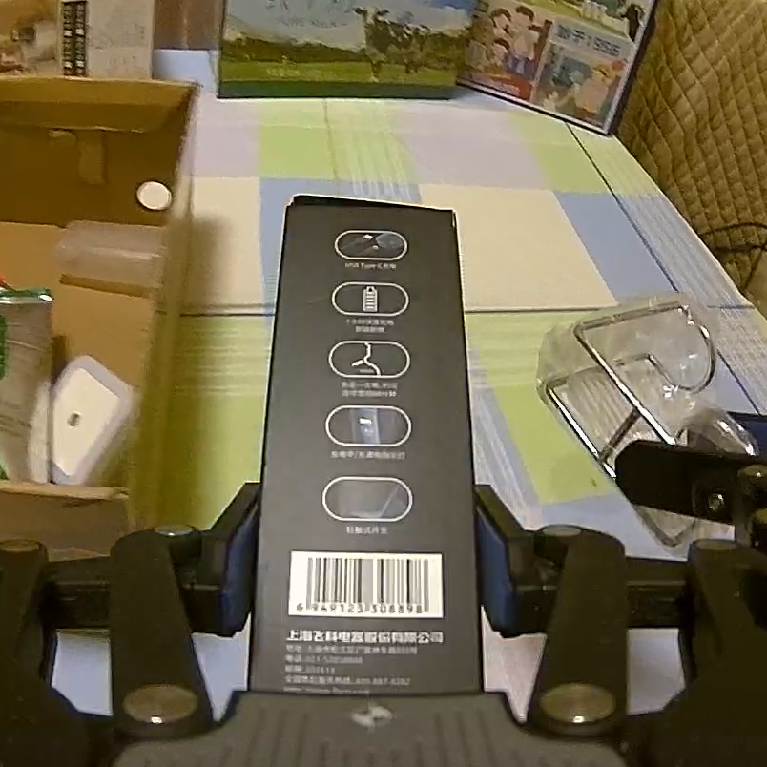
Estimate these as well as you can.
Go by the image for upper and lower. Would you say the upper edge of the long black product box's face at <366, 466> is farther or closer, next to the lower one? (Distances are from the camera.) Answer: Farther
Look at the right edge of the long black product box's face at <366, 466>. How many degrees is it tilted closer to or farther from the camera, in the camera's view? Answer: Farther from the camera by 5°
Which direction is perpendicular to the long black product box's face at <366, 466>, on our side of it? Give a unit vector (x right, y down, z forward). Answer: (0.11, -0.47, -0.88)
